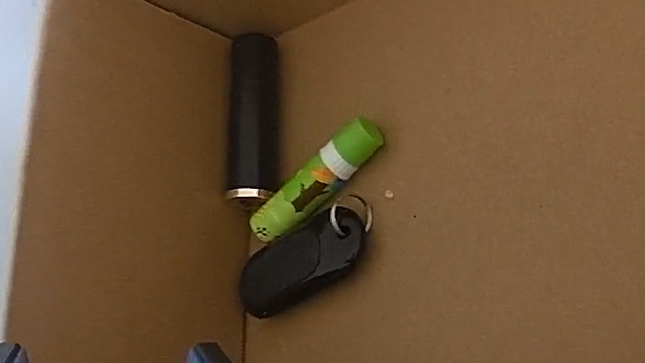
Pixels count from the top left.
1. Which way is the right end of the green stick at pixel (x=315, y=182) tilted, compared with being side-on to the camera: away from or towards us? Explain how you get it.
Ends: right (x=375, y=124); left (x=255, y=239)
Axis, left to right (right, down, forward): [0.68, -0.64, -0.34]
Result: Towards us
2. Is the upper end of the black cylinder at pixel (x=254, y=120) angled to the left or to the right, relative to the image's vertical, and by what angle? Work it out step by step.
Ends: upper (x=256, y=32); lower (x=250, y=208)
Result: 2 degrees to the right
